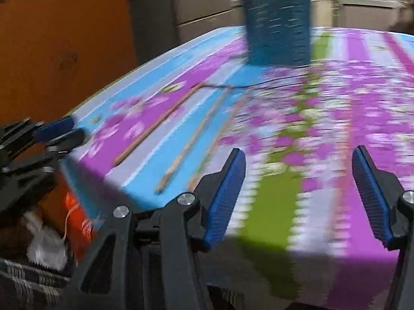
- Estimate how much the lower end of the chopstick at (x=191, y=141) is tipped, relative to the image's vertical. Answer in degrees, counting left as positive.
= 34
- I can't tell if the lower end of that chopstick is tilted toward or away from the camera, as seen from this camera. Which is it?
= Toward.
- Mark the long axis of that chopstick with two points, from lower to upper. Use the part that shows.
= (x=157, y=194) and (x=229, y=88)
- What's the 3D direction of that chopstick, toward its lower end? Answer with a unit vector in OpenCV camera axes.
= x=-0.38, y=0.65, z=-0.67
